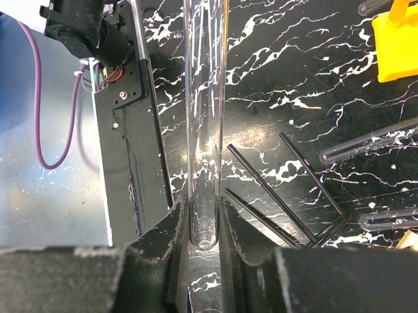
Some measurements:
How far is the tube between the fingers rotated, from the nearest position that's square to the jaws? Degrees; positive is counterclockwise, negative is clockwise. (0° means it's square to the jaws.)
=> -1
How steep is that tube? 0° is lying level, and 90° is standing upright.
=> 27 degrees
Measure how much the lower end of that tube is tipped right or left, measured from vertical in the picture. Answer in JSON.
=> {"direction": "none", "degrees": 0}
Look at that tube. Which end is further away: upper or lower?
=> the lower end
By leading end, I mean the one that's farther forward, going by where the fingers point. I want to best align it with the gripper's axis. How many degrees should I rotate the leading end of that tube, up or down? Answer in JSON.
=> {"turn": "down", "degrees": 63}
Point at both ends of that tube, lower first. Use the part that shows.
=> (205, 249) and (204, 0)
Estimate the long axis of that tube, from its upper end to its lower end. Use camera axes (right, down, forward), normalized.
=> x=0.00, y=0.94, z=0.35
